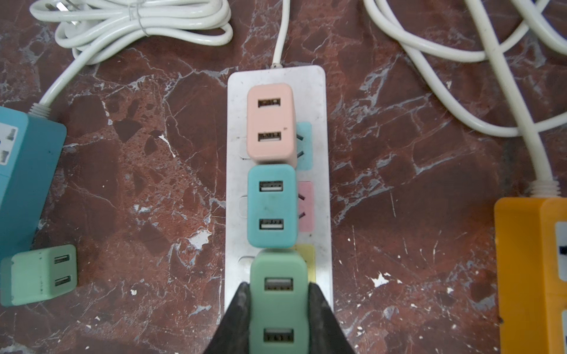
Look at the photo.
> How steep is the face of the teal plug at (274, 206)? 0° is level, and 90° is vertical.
2°
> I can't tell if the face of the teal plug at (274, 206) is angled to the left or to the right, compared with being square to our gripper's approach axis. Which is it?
left
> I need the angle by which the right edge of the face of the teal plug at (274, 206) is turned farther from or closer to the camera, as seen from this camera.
8° closer
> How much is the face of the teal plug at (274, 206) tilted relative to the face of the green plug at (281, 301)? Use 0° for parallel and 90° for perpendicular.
6°
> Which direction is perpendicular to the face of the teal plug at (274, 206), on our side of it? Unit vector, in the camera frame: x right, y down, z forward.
x=-0.10, y=-0.14, z=-0.98
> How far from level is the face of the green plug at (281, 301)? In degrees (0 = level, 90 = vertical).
6°
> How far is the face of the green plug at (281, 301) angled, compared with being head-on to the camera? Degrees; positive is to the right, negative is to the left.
-1
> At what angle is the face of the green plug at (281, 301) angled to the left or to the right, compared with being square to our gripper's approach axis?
3° left
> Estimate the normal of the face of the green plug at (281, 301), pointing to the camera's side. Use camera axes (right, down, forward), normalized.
x=0.00, y=-0.18, z=-0.98
